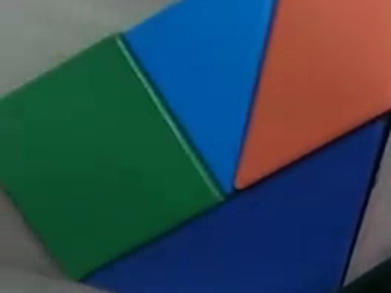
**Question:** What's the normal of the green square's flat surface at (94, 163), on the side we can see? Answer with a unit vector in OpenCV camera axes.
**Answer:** x=-0.42, y=0.19, z=-0.89

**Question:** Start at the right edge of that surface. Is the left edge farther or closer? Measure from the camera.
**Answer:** Farther

